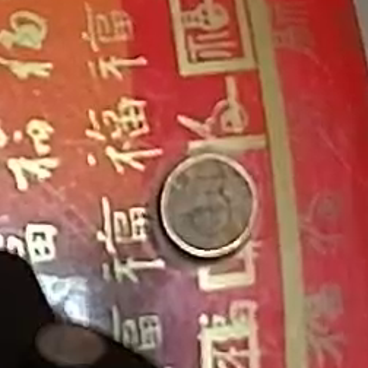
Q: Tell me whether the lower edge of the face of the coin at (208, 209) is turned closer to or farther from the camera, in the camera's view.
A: closer to the camera
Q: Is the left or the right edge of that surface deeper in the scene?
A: the right edge
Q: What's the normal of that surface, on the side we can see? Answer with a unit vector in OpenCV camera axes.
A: (0.25, -0.20, -0.95)
